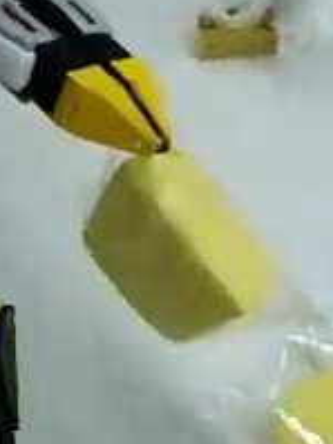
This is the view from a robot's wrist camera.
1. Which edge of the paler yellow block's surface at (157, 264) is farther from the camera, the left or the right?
the left edge
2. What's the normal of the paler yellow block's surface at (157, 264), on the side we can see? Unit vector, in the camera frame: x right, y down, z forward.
[-0.63, 0.33, -0.70]
